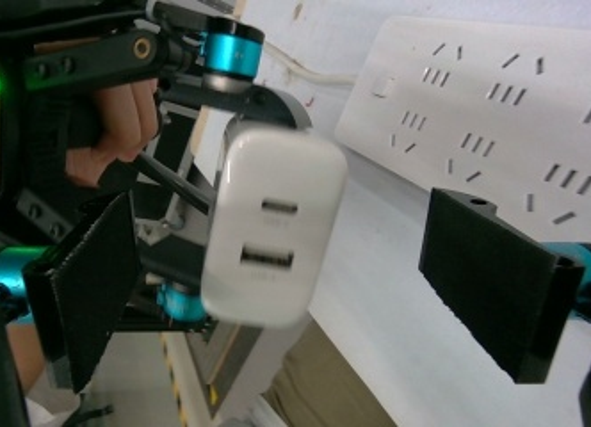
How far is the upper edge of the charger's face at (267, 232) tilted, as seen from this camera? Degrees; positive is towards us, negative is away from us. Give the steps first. Normal (right, down, forward): [0.11, 0.39, -0.92]
Result: 26
